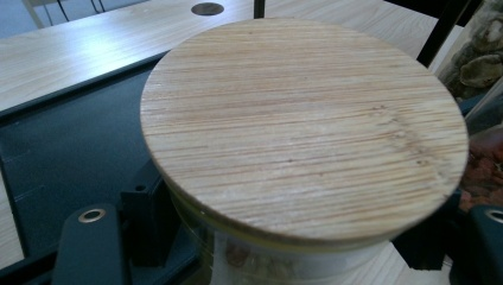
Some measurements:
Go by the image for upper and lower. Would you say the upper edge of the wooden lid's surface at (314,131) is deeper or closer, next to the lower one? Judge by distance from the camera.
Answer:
deeper
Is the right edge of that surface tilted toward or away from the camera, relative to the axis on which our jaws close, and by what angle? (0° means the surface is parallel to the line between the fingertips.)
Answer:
away from the camera by 2°
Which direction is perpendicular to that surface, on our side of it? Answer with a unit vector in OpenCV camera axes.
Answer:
[0.04, -0.61, -0.79]
